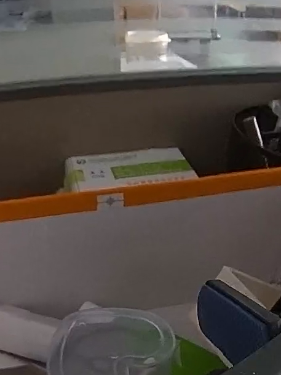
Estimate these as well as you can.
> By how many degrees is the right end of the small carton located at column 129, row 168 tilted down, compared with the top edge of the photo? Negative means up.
-7
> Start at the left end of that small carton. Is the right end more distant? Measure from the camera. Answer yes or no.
yes
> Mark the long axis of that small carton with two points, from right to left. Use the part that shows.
column 195, row 161 and column 64, row 176
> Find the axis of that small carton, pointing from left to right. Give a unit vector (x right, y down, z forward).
x=0.96, y=-0.12, z=0.24
